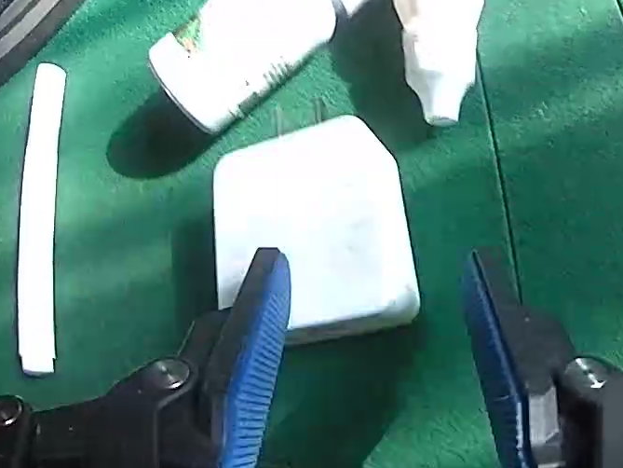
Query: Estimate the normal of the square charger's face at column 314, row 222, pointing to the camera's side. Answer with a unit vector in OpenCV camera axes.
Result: [-0.36, -0.28, -0.89]
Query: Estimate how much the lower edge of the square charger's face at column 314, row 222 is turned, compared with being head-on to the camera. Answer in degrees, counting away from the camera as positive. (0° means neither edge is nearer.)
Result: -19
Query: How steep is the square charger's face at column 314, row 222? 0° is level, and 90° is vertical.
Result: 1°
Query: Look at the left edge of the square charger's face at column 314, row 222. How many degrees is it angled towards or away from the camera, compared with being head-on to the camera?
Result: Away from the camera by 22°
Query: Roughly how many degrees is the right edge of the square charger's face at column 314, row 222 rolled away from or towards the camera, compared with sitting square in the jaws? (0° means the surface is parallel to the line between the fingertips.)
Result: Towards the camera by 15°
